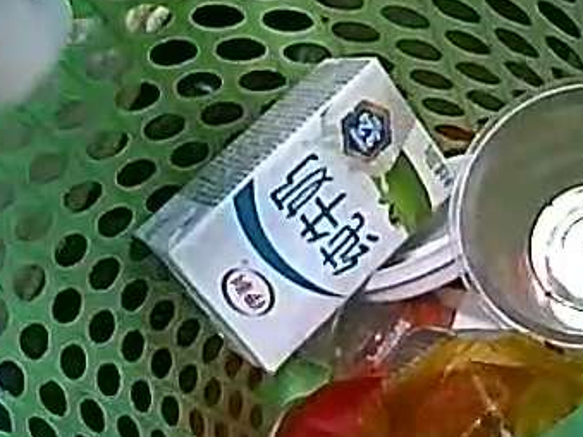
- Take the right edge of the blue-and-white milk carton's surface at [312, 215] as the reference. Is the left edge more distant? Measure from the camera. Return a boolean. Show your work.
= Normal (right, down, forward): [0.37, 0.13, -0.92]
Result: False
